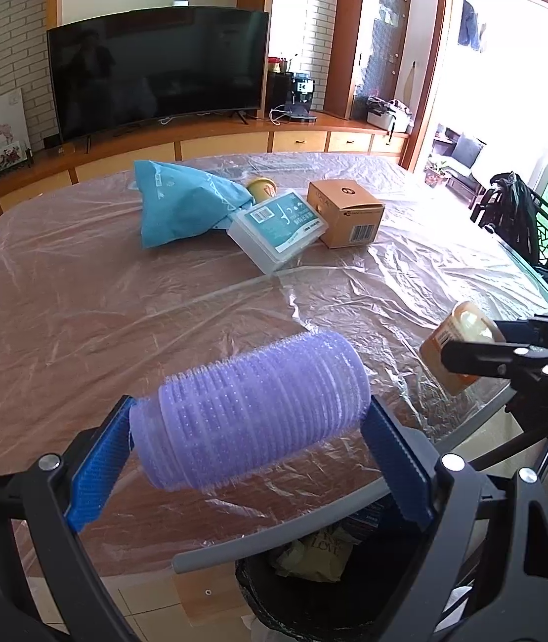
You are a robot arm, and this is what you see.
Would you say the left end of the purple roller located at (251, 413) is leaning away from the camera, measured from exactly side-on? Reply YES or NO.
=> NO
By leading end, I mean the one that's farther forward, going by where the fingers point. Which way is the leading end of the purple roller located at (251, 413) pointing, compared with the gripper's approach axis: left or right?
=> right
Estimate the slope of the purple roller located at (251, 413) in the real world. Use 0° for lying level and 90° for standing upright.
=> 2 deg
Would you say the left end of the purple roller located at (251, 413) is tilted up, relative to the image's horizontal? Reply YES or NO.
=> NO
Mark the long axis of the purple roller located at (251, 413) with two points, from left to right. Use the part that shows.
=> (137, 455) and (362, 363)
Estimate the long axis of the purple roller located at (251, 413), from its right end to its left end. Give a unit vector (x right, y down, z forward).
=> (-0.89, 0.31, -0.34)
